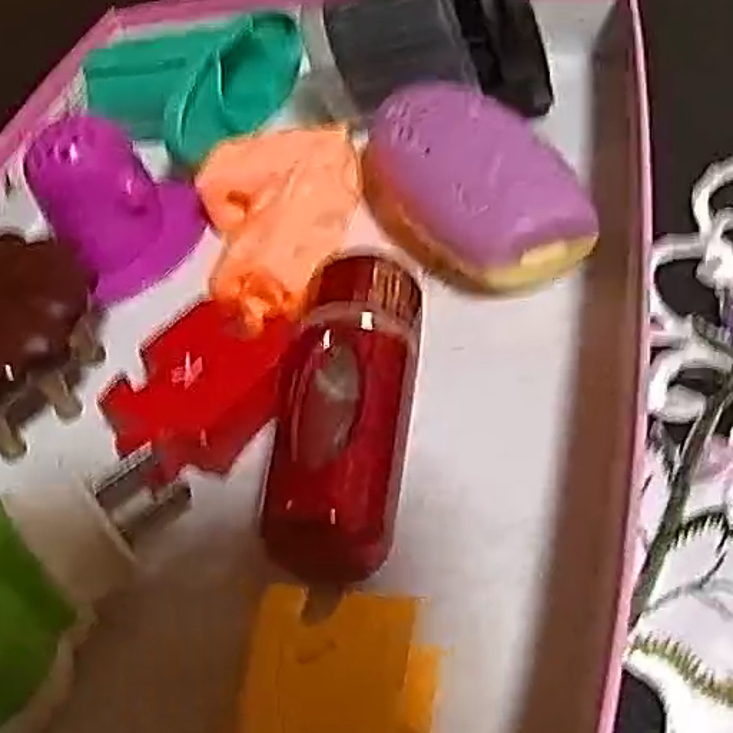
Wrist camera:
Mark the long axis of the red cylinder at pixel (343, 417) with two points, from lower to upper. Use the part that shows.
(317, 583) and (369, 252)
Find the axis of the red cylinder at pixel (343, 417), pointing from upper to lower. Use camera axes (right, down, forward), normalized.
(-0.12, 0.81, -0.58)
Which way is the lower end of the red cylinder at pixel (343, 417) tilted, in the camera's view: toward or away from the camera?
toward
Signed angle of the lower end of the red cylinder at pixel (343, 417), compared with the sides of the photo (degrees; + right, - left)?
-9
